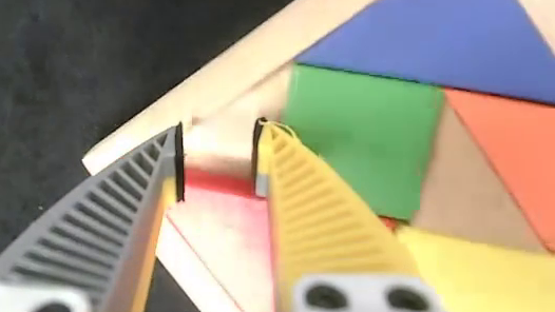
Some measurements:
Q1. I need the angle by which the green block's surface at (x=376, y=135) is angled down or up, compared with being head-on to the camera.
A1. 19 degrees down

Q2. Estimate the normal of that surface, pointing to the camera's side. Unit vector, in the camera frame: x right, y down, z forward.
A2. x=0.04, y=0.36, z=-0.93

